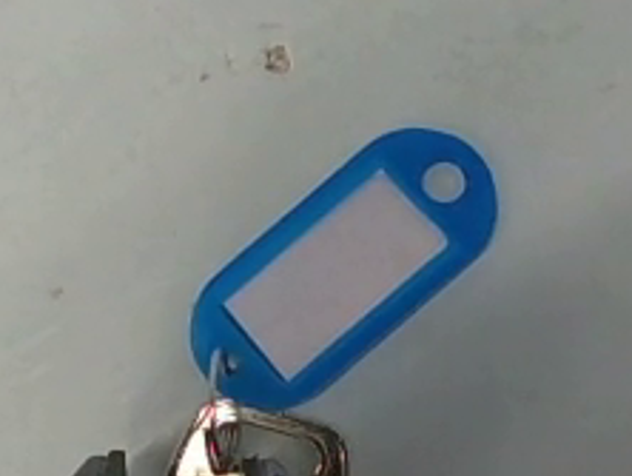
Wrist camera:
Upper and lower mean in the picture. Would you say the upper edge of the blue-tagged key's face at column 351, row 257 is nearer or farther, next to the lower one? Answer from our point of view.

Farther.

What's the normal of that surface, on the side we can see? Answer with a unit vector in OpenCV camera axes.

[-0.04, -0.20, -0.98]

